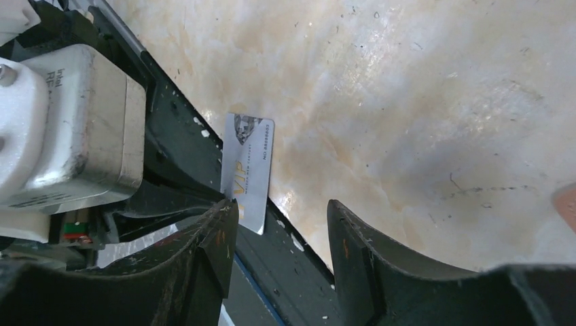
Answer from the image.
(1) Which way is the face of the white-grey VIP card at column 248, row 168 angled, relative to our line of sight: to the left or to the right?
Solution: left
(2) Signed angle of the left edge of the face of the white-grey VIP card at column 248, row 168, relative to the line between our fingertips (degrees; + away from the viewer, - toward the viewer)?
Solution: 41
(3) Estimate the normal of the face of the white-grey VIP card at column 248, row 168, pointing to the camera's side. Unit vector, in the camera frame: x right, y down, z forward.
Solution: x=-0.66, y=0.08, z=-0.75
